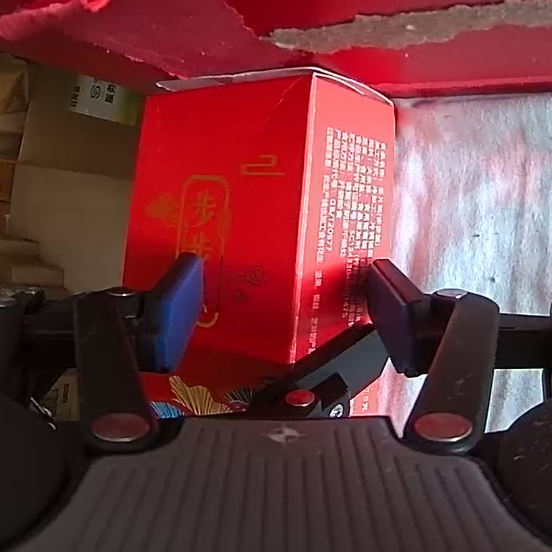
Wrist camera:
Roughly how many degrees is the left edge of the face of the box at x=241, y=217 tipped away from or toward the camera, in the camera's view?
away by 41°
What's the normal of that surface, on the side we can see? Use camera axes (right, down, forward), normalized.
x=-0.60, y=-0.01, z=-0.80
